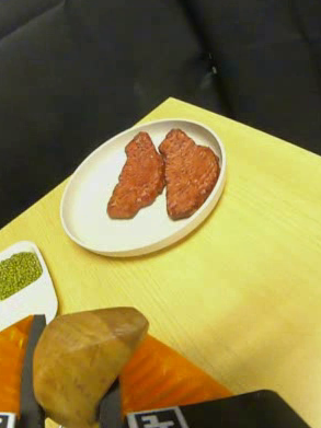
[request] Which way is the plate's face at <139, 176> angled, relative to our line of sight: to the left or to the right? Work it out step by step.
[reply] Normal (right, down, forward): x=-0.50, y=-0.51, z=-0.70
Result: left
